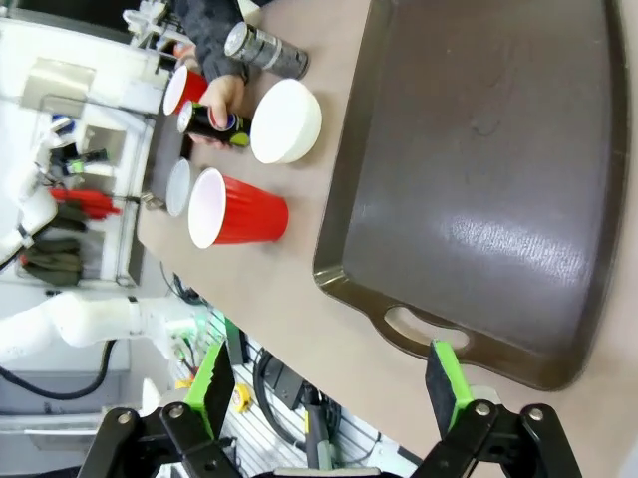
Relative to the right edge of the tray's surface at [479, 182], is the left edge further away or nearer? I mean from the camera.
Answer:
further away
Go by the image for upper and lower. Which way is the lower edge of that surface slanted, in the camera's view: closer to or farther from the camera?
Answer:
closer
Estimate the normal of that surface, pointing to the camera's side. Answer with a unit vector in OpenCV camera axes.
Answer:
[-0.72, -0.09, -0.69]
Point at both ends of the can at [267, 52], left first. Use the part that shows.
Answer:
[228, 37] and [306, 69]
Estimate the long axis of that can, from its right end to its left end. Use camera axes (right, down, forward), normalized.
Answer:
[-0.74, -0.07, -0.67]
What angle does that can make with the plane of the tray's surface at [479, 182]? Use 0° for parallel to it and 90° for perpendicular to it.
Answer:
88°
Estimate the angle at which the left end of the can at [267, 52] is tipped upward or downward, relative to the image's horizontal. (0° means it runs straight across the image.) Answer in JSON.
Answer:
{"direction": "up", "degrees": 22}
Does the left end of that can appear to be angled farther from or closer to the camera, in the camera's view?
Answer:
closer
